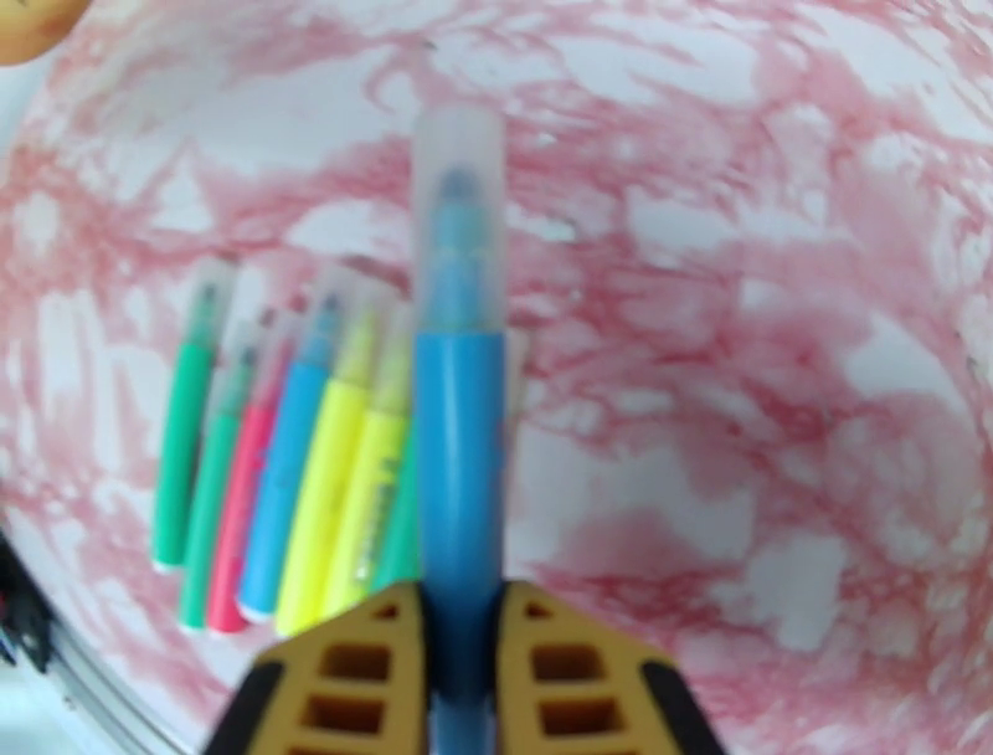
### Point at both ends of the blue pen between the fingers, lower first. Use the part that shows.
[464, 754] and [459, 104]

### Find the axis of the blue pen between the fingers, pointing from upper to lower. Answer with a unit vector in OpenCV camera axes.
(0.00, 1.00, 0.06)

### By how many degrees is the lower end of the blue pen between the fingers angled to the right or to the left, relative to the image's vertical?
0°

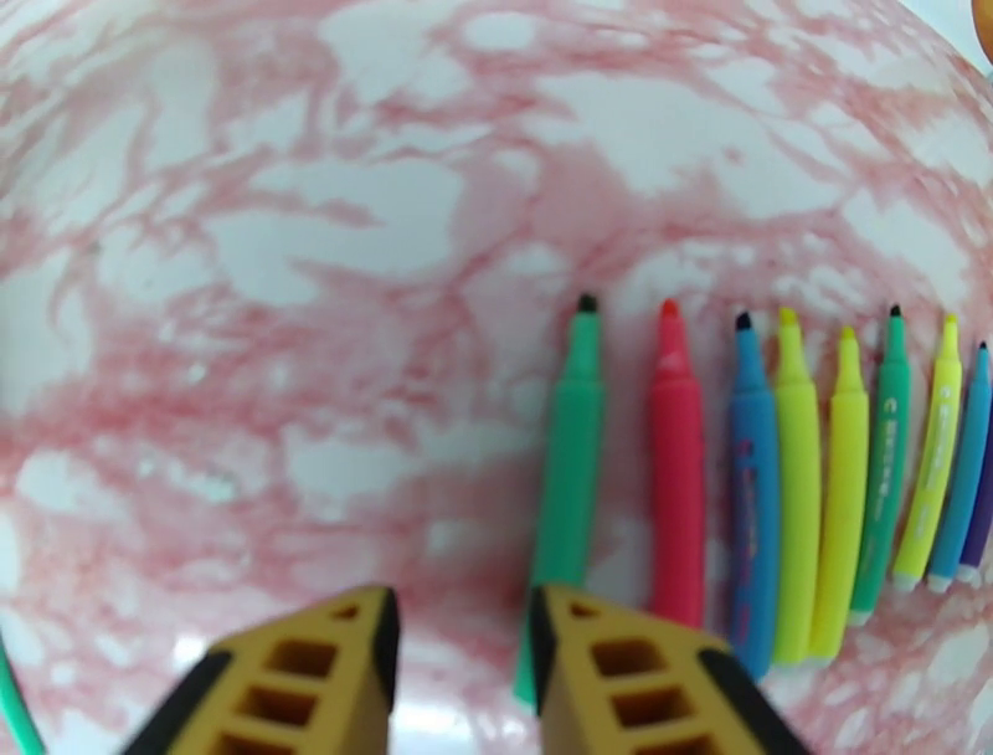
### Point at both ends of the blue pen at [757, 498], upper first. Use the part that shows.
[741, 313] and [746, 679]

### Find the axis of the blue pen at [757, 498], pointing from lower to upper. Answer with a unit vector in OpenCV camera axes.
(-0.04, -0.99, 0.16)

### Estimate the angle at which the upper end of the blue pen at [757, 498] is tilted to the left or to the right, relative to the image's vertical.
1° to the left

